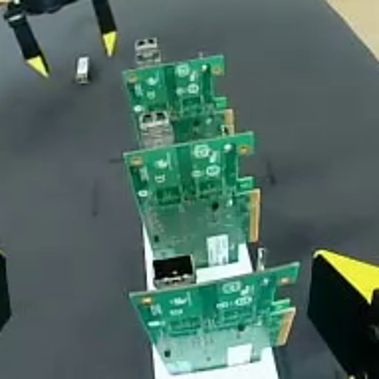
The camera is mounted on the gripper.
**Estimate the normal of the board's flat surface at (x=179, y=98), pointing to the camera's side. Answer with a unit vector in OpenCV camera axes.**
(0.11, 0.75, -0.66)

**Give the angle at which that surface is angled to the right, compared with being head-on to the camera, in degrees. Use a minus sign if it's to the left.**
6

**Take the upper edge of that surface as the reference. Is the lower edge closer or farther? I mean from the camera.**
farther

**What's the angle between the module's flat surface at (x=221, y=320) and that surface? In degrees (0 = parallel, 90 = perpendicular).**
0°

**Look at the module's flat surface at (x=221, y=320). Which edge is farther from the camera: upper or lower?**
lower

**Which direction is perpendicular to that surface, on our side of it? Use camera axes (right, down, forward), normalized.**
(0.11, 0.75, -0.65)

